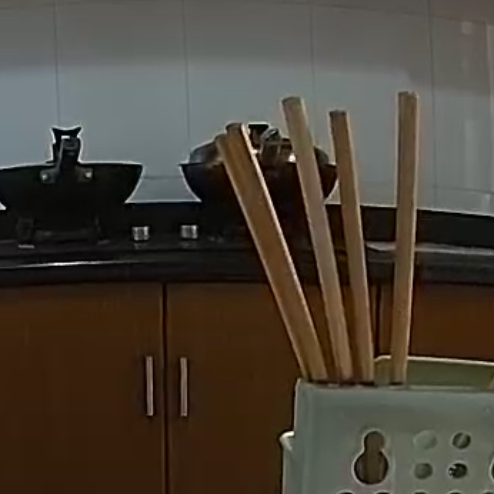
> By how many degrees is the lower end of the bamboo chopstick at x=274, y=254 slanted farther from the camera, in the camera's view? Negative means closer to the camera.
22
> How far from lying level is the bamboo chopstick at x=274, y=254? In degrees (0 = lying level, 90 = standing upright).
63°.
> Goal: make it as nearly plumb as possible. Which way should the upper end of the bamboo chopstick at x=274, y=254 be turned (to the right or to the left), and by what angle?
Turn it 19° right.
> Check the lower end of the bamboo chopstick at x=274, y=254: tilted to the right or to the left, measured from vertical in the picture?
Right.
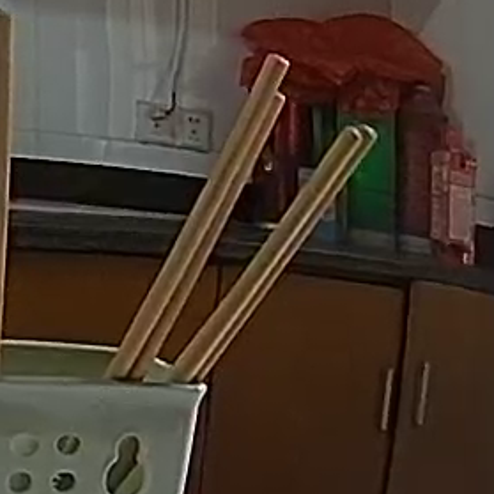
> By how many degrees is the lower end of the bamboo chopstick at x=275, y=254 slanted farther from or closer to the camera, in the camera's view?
2° farther.
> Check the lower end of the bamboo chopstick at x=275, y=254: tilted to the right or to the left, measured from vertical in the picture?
Left.
